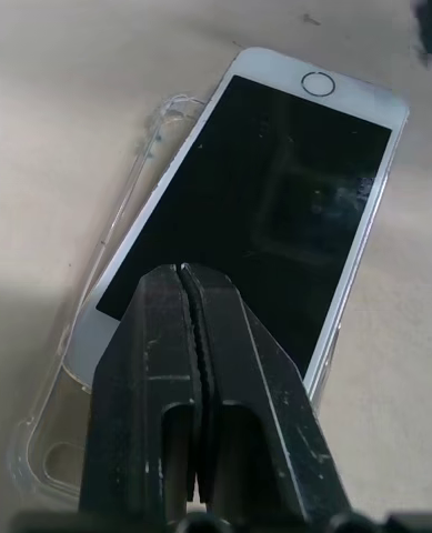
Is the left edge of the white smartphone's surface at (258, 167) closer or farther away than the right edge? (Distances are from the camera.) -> Closer.
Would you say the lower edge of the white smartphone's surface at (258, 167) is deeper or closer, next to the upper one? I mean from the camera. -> Closer.
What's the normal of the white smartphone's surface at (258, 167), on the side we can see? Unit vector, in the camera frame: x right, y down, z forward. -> [0.25, -0.35, -0.90]
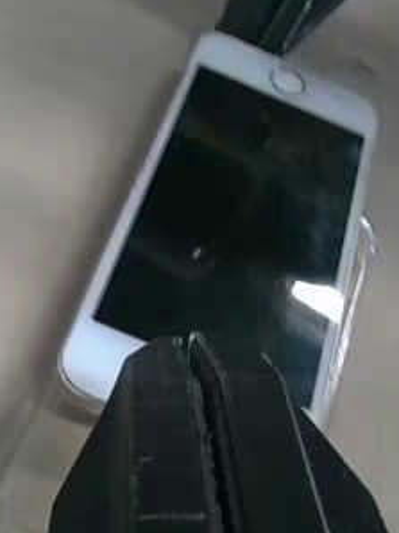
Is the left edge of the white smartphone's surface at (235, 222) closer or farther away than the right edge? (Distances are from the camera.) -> Closer.
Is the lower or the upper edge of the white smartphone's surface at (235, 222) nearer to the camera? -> The lower edge.
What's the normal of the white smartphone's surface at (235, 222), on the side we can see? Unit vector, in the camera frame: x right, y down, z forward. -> [0.27, -0.55, -0.79]
